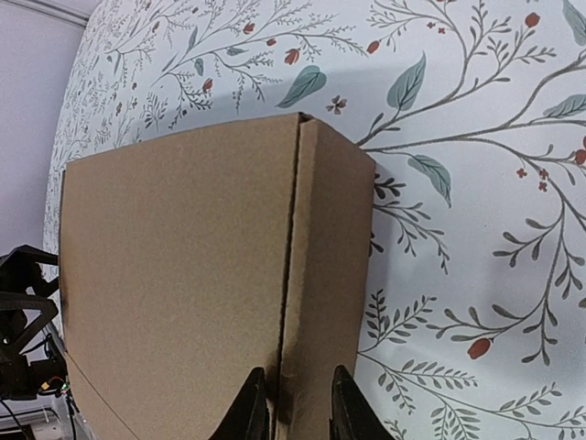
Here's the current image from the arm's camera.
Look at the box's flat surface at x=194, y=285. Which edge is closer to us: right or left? Right
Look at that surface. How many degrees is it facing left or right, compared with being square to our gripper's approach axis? 36° left
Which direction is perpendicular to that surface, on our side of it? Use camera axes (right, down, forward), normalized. x=-0.54, y=-0.06, z=-0.84
